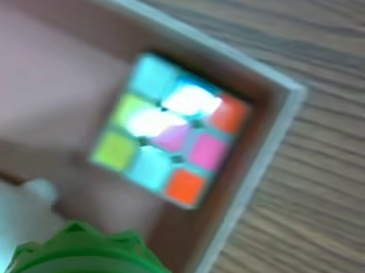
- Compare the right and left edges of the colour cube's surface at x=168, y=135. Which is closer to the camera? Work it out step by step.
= Normal (right, down, forward): x=0.21, y=0.00, z=-0.98
Result: left
